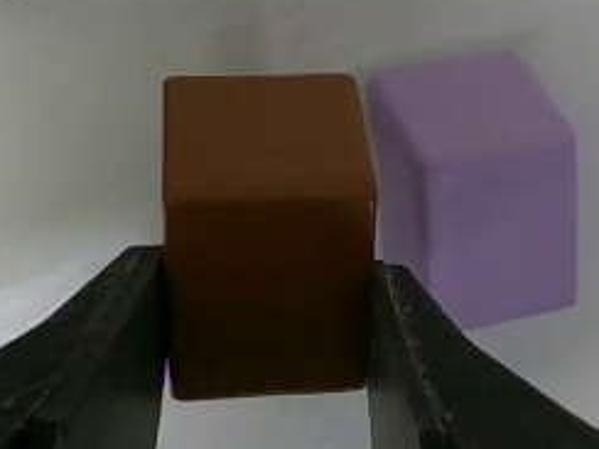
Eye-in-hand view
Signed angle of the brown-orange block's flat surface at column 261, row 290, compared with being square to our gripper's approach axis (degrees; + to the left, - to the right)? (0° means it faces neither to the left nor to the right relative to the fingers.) -8
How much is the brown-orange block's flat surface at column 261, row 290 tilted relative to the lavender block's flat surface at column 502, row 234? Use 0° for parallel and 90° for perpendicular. 10 degrees
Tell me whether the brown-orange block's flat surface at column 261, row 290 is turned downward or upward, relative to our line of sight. Down
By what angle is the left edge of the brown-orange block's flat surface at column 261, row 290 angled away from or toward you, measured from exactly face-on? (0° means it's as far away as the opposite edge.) 5 degrees toward
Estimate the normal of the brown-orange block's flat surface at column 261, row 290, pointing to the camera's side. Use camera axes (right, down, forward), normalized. (0.11, 0.49, -0.87)
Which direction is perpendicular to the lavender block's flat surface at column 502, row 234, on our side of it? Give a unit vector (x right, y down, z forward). (0.23, 0.37, -0.90)
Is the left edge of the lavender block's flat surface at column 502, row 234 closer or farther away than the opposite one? Closer
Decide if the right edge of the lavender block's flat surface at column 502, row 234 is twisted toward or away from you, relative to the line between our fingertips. Away
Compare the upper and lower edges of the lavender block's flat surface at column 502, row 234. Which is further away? Lower
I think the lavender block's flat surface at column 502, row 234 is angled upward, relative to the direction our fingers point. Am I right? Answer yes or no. Yes
